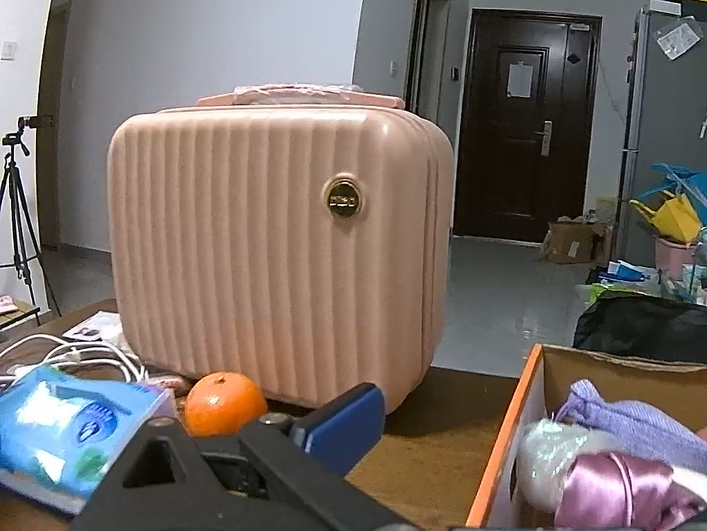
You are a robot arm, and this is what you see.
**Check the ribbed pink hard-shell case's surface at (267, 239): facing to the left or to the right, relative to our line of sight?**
left

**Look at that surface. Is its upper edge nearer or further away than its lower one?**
nearer

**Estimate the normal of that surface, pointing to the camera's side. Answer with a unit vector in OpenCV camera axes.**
(-0.38, 0.23, -0.90)

